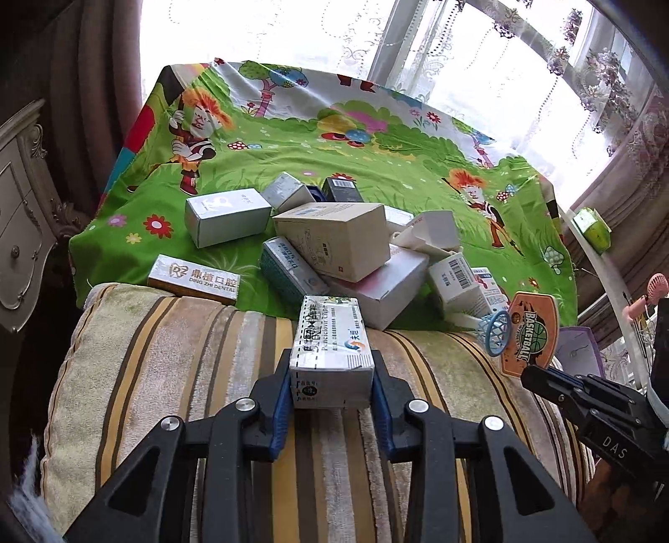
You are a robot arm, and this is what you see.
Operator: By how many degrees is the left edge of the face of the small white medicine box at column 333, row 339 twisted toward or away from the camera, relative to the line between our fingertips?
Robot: Toward by 1 deg
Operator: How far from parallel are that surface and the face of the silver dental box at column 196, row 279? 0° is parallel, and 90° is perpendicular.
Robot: 34 deg
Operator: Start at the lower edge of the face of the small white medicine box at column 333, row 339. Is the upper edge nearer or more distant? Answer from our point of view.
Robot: More distant
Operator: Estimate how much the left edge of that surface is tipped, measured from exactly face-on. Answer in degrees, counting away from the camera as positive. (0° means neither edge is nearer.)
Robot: -3
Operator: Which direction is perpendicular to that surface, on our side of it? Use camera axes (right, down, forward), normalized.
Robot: [0.03, -0.95, -0.32]
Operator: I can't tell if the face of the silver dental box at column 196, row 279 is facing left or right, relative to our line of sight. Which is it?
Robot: Right
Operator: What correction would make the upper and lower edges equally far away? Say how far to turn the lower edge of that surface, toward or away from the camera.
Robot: Turn it away from the camera by 41 deg
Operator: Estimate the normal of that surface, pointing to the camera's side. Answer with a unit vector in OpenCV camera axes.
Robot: [0.48, -0.67, -0.57]
